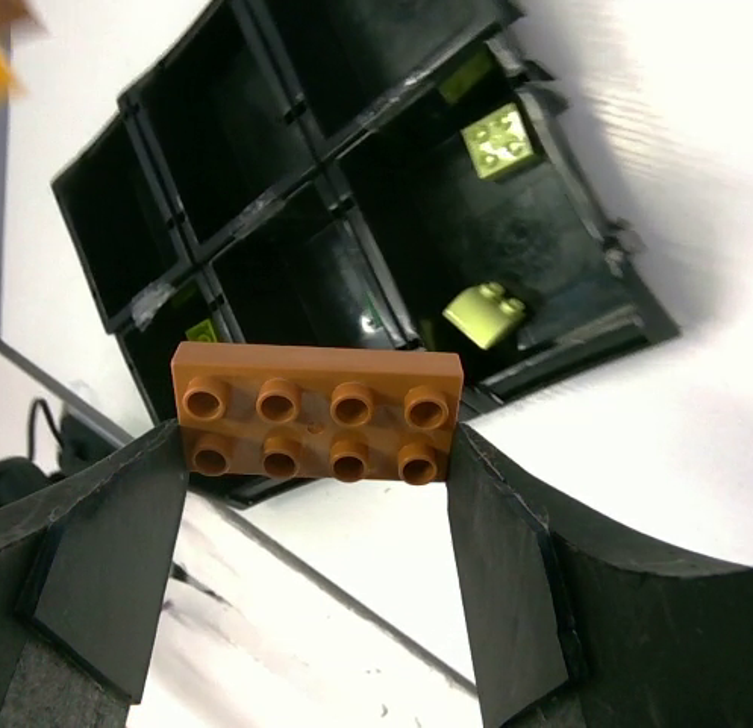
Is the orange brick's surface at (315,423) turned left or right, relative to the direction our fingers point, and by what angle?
Left by 1°.
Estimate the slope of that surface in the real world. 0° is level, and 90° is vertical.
36°.
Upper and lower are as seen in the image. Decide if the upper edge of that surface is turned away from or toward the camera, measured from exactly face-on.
Toward.
